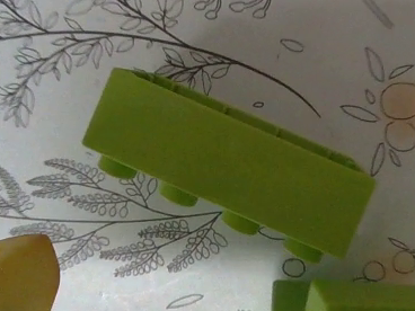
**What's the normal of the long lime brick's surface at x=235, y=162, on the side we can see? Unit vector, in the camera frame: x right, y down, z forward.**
[-0.15, 0.18, -0.97]

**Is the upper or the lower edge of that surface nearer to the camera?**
Upper

